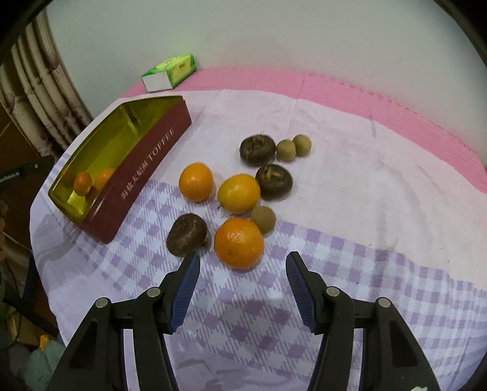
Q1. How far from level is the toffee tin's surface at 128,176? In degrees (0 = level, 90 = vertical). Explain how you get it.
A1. Normal (right, down, forward): [0.94, 0.23, -0.27]
Up: [-0.09, -0.55, -0.83]
Result: 89°

